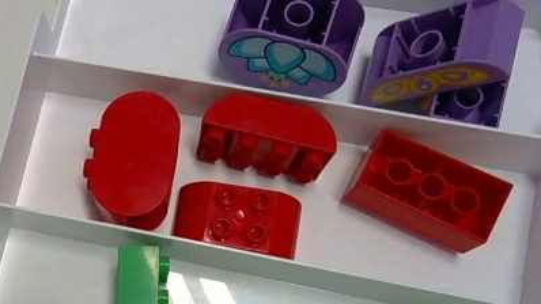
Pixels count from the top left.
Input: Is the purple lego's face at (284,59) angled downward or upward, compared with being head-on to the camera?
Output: down
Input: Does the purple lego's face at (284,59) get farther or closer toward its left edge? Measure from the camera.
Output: farther
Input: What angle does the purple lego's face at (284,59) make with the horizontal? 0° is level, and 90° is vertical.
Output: 88 degrees
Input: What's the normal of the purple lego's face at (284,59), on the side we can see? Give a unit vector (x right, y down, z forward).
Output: (-0.24, 0.83, -0.50)
